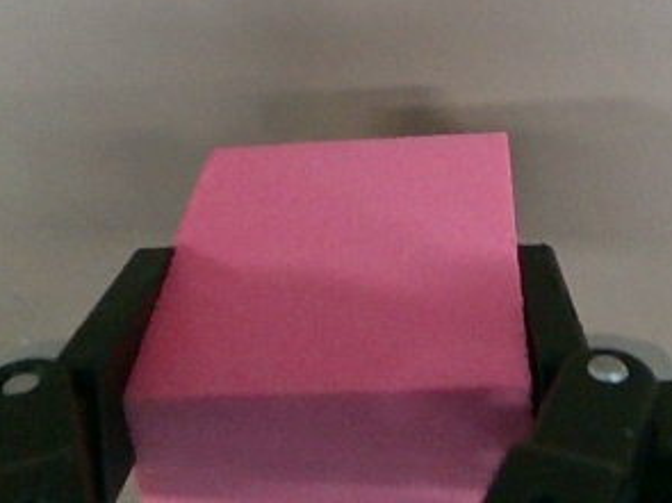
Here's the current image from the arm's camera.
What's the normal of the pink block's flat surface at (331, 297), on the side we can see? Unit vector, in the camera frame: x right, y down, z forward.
x=-0.15, y=-0.74, z=-0.66

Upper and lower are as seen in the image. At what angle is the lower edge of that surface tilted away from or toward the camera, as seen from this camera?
Toward by 46°.

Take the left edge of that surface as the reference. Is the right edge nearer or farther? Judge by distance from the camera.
Nearer.

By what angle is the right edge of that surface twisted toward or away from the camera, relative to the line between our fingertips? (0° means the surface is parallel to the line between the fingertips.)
Toward by 6°.

